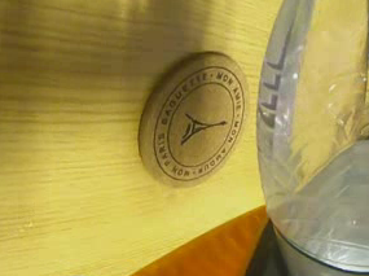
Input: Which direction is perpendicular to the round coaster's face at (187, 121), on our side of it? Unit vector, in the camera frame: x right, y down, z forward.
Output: [0.68, 0.30, -0.67]
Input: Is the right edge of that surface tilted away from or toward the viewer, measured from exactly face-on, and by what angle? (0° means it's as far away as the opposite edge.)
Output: Away by 45°.
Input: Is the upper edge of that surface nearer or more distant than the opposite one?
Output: Nearer.
